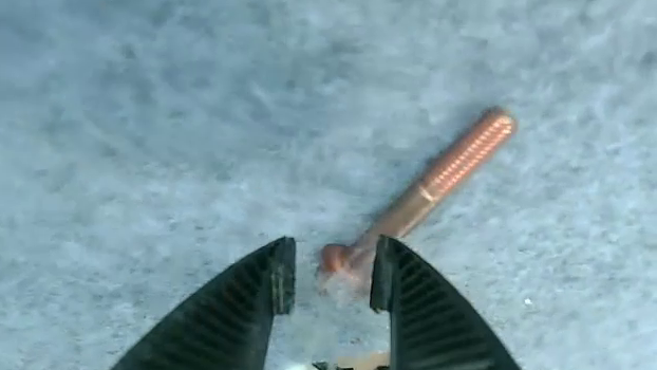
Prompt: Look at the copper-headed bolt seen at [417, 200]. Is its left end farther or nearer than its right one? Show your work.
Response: Ends: left [329, 282]; right [510, 115]
Axis, right to left (right, down, forward): (-0.58, 0.64, 0.51)
Result: Farther.

